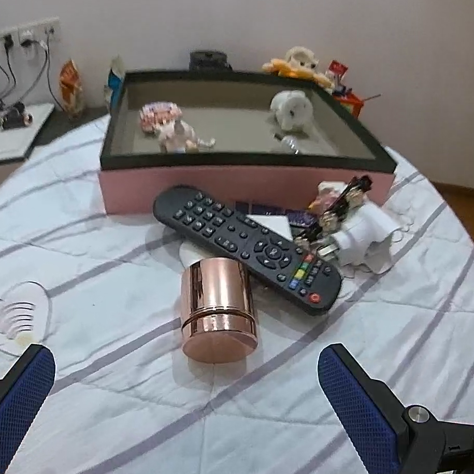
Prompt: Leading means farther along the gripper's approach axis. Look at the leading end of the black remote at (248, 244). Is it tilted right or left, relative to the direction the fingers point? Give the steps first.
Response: Ends: left (159, 192); right (335, 299)
Axis, right to left (right, down, forward): (-0.83, -0.49, 0.25)
Fingers: (-0.17, -0.21, 0.96)
Result: Left.

